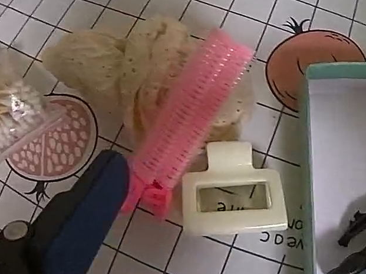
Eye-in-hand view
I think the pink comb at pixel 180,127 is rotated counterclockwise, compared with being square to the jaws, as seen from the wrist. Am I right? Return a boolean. false
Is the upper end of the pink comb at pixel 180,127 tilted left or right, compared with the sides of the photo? right
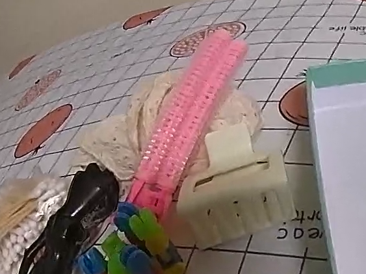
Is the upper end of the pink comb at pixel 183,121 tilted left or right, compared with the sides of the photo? right
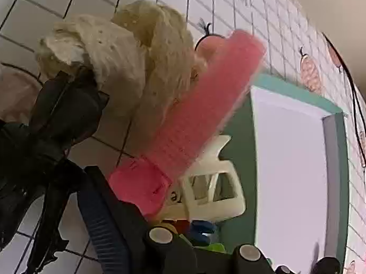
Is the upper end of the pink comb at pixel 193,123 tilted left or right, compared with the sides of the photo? right
